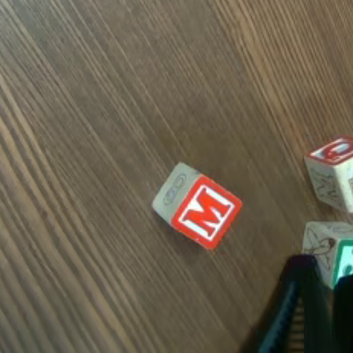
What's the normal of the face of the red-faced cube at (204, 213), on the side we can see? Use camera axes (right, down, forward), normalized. (0.33, 0.24, -0.91)
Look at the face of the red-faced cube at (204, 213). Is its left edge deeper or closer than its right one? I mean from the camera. closer
